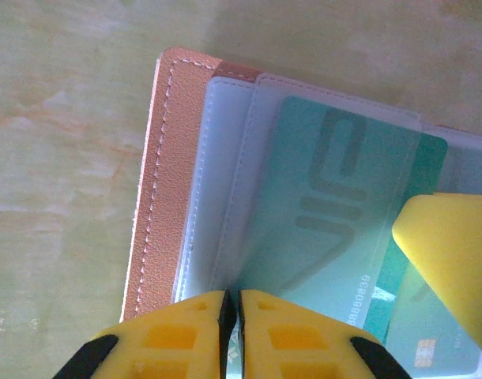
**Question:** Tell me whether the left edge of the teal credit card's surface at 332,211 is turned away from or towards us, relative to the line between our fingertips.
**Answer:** towards

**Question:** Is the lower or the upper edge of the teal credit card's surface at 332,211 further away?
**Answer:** lower

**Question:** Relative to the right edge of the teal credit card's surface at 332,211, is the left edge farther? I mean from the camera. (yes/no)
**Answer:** no

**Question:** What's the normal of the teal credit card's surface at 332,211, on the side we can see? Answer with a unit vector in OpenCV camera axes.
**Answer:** [0.23, 0.23, -0.95]

